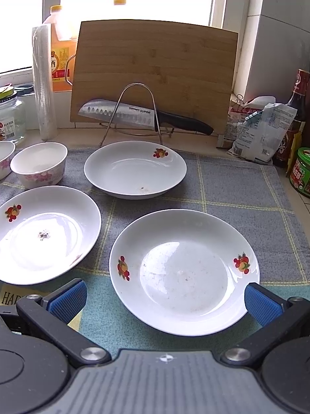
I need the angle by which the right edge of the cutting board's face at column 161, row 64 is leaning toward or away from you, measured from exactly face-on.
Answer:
1 deg toward
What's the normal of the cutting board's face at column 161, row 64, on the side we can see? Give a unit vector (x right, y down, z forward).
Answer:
[-0.04, 0.38, -0.92]
